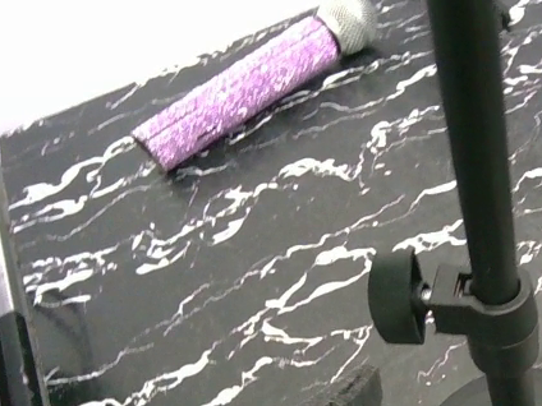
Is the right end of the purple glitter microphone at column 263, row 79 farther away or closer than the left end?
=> farther away
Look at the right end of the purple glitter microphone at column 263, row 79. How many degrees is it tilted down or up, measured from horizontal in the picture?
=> up by 31 degrees
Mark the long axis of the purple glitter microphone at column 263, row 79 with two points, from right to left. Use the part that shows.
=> column 376, row 11 and column 146, row 151
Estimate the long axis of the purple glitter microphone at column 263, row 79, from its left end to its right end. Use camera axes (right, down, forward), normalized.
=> (0.77, -0.60, 0.23)
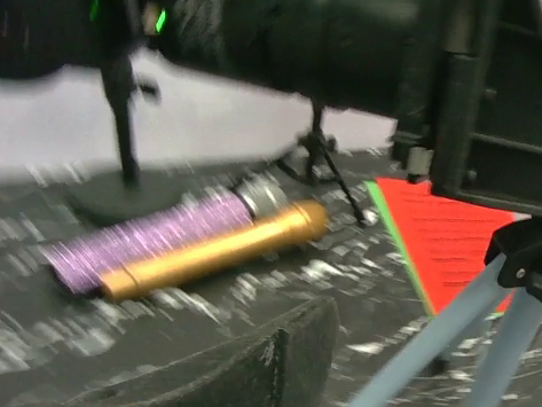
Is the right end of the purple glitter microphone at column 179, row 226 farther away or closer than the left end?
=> farther away
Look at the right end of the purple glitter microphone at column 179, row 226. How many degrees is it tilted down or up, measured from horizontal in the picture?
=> up by 19 degrees
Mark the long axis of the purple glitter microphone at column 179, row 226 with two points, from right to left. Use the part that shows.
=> column 282, row 191 and column 52, row 269
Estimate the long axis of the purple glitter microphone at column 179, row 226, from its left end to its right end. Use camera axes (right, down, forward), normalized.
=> (0.80, -0.32, 0.51)
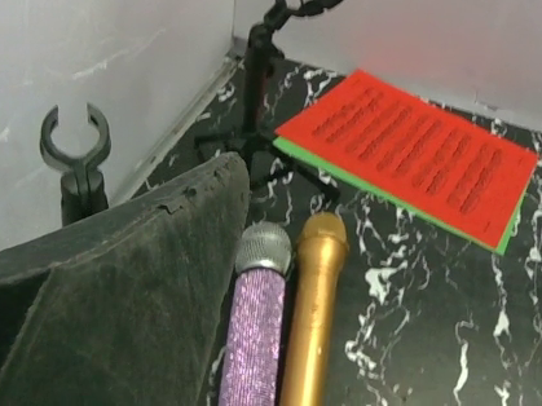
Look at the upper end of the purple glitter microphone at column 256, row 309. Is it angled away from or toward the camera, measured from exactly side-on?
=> away
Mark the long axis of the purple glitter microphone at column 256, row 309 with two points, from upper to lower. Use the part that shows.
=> column 267, row 222 and column 244, row 405
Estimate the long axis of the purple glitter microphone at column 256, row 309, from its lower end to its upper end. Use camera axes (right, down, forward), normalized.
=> (0.07, -0.73, 0.68)
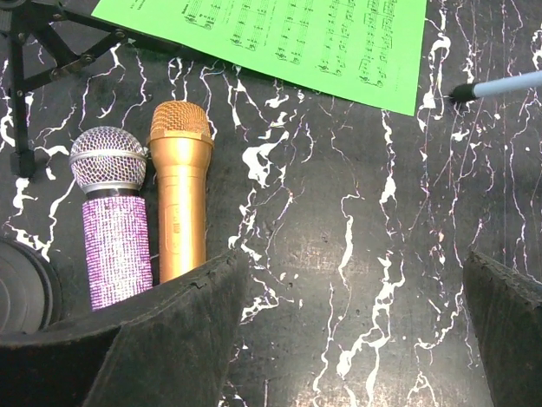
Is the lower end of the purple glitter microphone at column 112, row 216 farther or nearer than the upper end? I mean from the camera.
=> nearer
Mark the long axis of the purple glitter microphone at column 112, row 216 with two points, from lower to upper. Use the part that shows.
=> column 122, row 303 and column 103, row 126
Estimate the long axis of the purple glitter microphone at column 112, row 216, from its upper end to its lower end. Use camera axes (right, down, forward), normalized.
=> (0.14, 0.98, -0.16)
